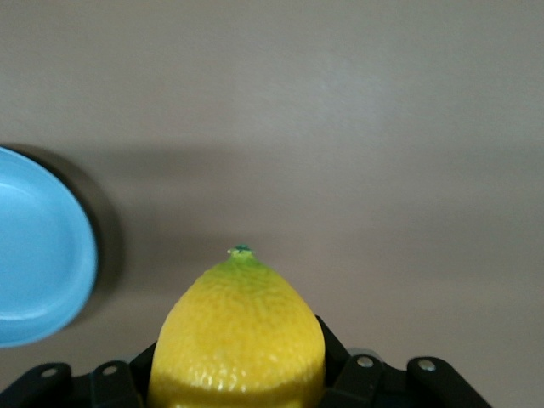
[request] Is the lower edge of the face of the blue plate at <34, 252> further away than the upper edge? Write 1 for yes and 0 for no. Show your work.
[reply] Normal (right, down, forward): x=0.04, y=0.18, z=-0.98
Result: 1
